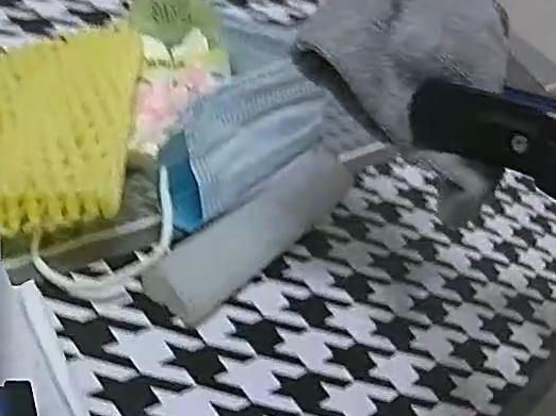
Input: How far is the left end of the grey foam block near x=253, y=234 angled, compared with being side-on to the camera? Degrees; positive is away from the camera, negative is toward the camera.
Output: -49
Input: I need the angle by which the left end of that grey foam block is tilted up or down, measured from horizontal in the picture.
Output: 38° down.
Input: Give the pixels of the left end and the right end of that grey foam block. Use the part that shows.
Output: x=155, y=308 and x=348, y=158
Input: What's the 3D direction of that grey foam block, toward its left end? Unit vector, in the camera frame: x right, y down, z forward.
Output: [-0.52, 0.38, -0.77]
